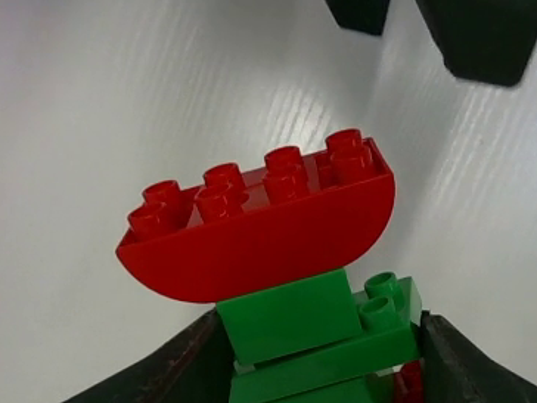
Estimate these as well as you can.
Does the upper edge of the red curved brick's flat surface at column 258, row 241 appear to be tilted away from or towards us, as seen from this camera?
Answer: towards us
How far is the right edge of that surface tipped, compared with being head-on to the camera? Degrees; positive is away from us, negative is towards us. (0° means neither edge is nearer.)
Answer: -4
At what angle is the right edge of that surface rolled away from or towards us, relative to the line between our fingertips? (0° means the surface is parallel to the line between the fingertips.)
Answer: 5° away from us
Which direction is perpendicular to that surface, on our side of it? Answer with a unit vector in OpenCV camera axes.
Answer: (-0.05, 0.32, -0.95)
